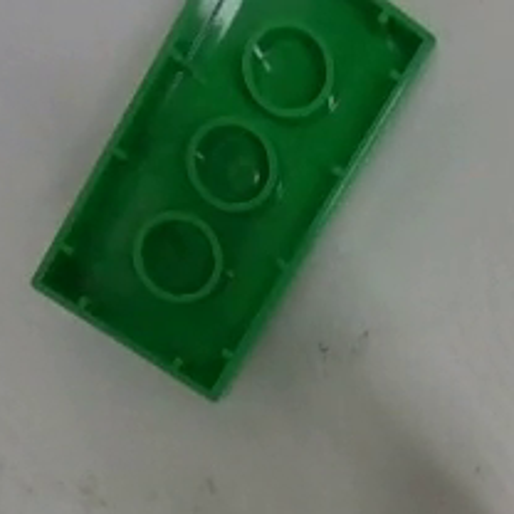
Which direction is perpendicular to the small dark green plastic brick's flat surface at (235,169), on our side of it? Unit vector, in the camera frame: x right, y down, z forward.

[-0.17, -0.05, -0.98]

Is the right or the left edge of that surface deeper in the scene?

Left

